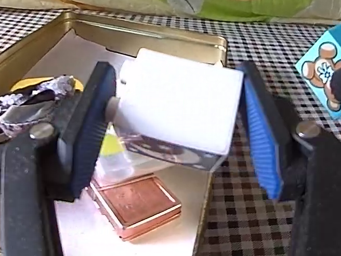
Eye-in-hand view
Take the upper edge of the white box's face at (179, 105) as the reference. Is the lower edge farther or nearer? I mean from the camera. nearer
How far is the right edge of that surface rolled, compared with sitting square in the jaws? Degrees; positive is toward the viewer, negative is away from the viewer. 1
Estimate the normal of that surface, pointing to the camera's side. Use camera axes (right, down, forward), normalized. [-0.01, -0.31, -0.95]
